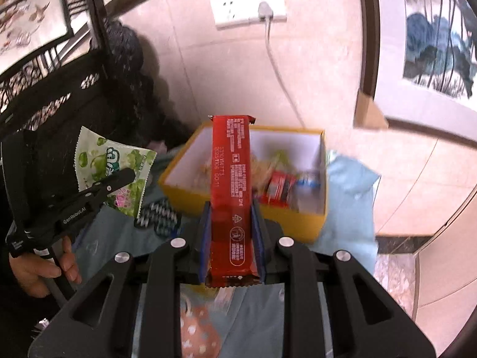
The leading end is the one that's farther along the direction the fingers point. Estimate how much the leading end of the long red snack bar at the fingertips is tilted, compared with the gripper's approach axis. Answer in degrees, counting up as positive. 57
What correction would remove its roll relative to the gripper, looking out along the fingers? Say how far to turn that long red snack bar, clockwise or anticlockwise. 0°
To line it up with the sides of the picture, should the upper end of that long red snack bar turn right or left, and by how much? 0°
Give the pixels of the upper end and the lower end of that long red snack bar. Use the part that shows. (230, 115) and (231, 286)
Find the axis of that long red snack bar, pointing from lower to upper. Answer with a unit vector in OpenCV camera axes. (-0.01, -0.98, 0.20)
